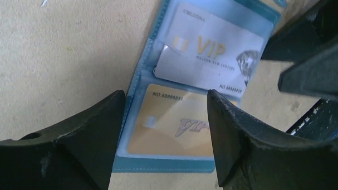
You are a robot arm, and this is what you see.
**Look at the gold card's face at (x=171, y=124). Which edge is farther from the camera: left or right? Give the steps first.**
Normal (right, down, forward): [0.35, 0.39, -0.85]
Result: Right

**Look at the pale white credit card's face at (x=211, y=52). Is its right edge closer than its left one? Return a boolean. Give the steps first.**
Normal (right, down, forward): [0.35, 0.37, -0.86]
Result: False

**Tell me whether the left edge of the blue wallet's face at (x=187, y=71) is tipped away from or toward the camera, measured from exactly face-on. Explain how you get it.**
Normal (right, down, forward): [0.34, 0.35, -0.87]
Result: Toward

